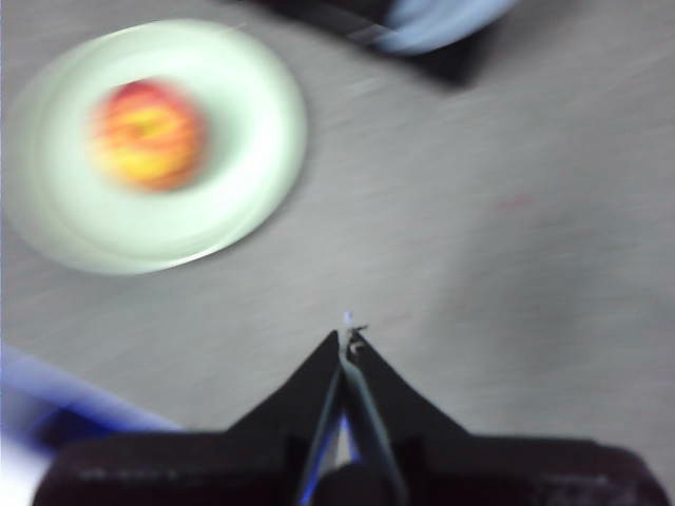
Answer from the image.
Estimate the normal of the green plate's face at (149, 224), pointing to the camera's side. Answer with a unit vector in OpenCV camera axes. [0.07, -0.26, -0.96]
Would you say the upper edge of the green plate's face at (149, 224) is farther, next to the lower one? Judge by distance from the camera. yes
